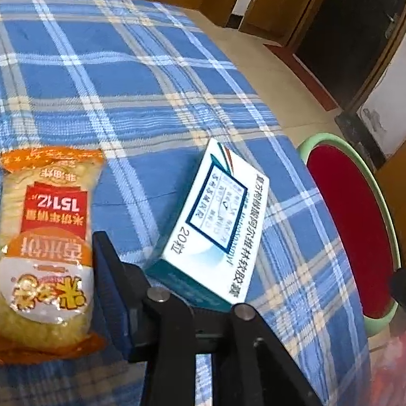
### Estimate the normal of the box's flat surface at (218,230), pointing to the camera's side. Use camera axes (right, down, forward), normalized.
x=0.54, y=-0.48, z=-0.69

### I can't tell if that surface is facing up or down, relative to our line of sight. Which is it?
up

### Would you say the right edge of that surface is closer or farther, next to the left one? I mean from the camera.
farther

